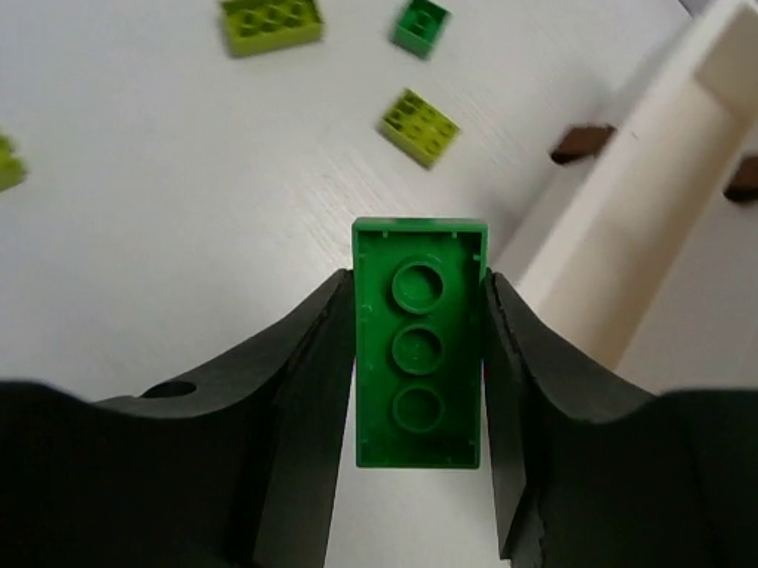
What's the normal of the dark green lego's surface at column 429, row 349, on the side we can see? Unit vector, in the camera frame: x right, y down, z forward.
(-0.06, 0.20, -0.98)

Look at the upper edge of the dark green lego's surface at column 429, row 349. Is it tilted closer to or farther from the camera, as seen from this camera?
closer

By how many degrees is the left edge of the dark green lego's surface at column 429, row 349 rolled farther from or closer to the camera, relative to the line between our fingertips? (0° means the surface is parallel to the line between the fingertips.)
3° closer

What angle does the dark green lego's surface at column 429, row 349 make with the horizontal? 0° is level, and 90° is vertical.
20°

